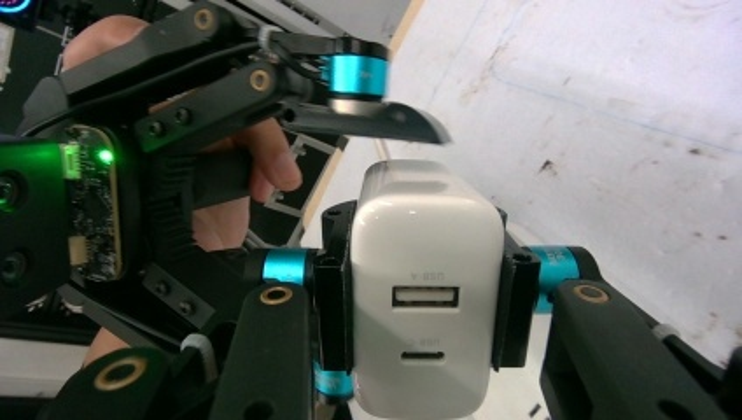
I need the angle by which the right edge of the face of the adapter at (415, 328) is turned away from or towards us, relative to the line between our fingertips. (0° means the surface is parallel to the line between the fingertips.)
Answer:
2° towards us
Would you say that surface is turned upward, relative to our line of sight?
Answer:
nope
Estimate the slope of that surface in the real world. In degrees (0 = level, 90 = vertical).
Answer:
65°
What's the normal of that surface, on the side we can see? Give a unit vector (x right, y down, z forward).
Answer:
[-0.03, 0.23, -0.97]
